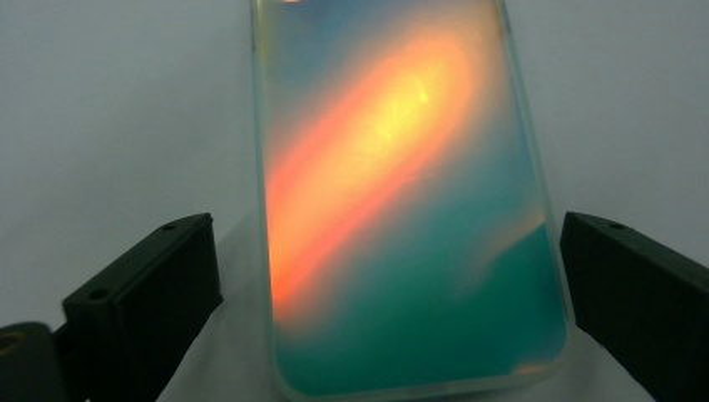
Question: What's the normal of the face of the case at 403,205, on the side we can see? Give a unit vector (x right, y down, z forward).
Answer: [-0.03, -0.25, -0.97]

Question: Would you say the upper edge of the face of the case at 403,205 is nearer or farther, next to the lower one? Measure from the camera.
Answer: Farther

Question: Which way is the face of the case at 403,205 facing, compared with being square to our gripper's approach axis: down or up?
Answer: Up

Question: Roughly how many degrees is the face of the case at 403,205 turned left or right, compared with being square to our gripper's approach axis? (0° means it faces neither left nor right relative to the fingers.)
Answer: 2° left

